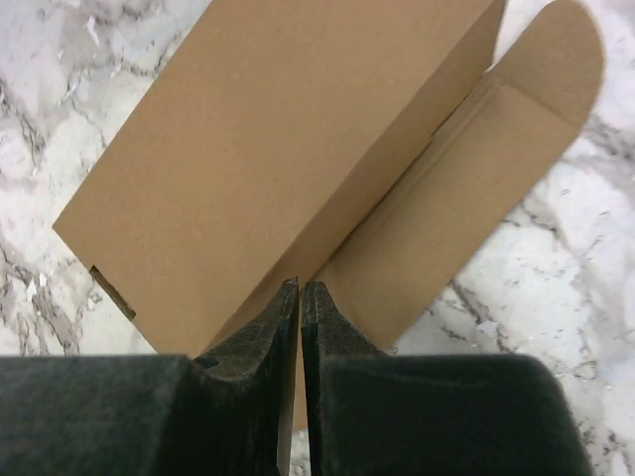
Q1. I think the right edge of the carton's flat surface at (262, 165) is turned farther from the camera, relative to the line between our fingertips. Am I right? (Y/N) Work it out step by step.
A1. Normal (right, down, forward): (-0.28, -0.06, -0.96)
Line between the fingertips: (1.00, -0.01, 0.01)
Result: N

